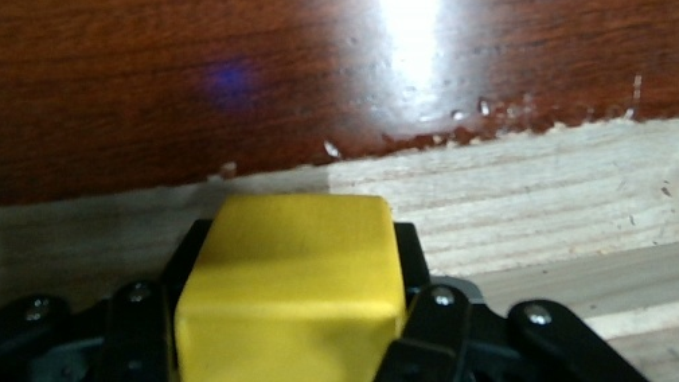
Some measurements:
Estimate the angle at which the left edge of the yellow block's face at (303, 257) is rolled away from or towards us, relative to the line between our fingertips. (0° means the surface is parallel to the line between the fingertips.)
towards by 1°
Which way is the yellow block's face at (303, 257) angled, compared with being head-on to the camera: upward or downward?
up
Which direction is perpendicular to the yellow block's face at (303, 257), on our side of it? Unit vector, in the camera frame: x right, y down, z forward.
(0.00, -0.87, -0.49)
